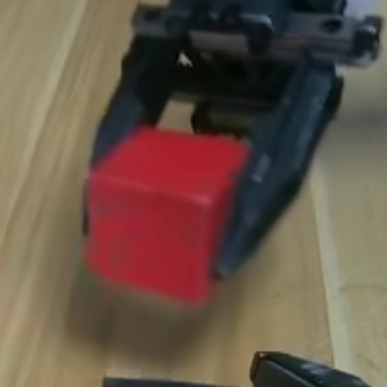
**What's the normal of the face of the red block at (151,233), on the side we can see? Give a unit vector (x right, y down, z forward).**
[-0.45, 0.31, -0.84]

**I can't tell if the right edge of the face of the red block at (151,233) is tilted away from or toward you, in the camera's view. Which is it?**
toward

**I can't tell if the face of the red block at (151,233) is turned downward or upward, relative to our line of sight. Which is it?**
down

